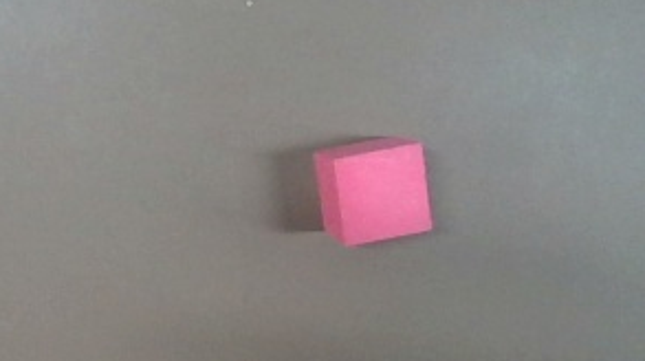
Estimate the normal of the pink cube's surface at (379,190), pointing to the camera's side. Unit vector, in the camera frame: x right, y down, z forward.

x=0.20, y=0.09, z=-0.98

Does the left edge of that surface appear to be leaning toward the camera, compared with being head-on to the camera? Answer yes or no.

Yes

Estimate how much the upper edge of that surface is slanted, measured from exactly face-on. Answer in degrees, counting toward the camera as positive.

6

